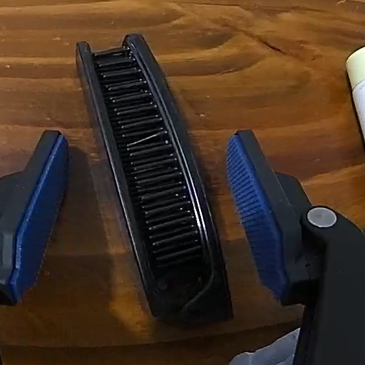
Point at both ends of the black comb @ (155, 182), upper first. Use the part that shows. (108, 34) and (205, 326)
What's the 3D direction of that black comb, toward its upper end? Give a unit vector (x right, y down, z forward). x=-0.33, y=-0.93, z=0.15
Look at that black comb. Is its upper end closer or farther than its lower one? farther
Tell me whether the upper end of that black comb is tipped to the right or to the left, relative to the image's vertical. left
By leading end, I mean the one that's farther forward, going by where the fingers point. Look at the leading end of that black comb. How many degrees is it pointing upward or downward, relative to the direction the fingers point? 43 deg up
